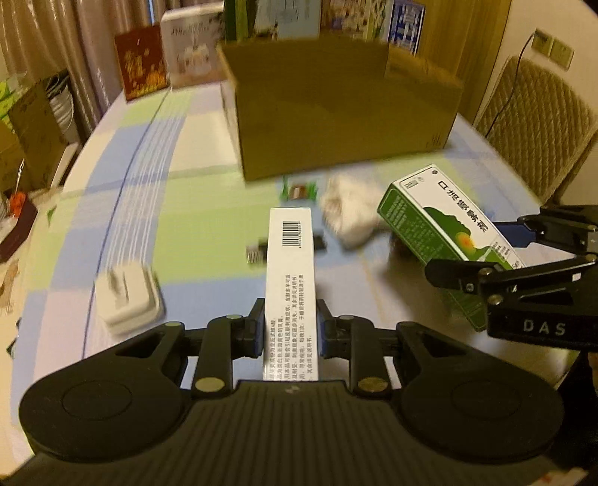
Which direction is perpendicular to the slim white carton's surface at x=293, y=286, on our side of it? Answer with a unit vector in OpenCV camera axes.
(0.03, -0.60, -0.80)
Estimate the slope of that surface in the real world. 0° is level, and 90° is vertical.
2 deg
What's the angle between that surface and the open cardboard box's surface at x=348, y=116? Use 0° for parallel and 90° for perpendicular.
88 deg
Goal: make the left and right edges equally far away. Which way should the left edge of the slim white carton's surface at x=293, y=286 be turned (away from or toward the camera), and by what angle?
turn it 1 deg away from the camera
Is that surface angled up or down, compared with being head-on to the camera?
up
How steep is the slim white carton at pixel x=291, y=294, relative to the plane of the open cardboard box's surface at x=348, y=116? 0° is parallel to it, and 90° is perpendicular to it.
72 deg
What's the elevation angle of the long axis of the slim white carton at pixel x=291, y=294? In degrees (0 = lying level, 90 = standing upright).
1 deg
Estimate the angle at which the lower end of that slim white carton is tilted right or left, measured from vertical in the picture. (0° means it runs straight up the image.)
0 deg
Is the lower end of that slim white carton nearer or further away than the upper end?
nearer
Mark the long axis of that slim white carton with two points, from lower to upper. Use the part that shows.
x=291, y=381 and x=291, y=207
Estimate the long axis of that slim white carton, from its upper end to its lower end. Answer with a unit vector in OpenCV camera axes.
(0.02, 0.80, -0.60)
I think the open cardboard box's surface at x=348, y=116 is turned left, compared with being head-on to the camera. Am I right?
no
